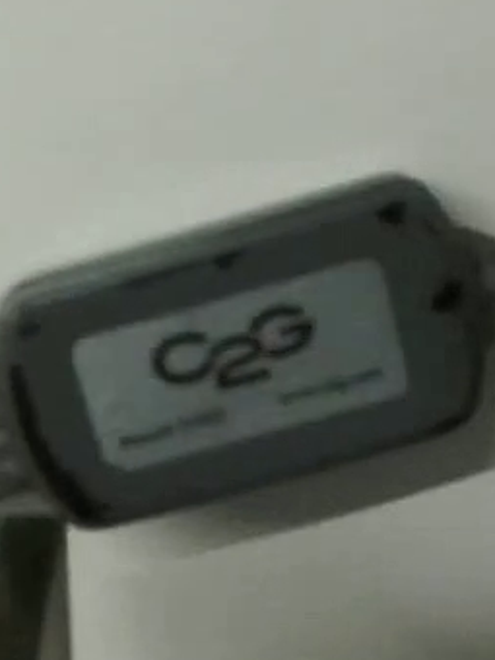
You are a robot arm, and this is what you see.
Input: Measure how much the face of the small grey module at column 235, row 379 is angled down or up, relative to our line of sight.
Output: 19° down
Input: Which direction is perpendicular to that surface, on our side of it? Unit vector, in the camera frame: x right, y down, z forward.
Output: (0.06, 0.29, -0.95)
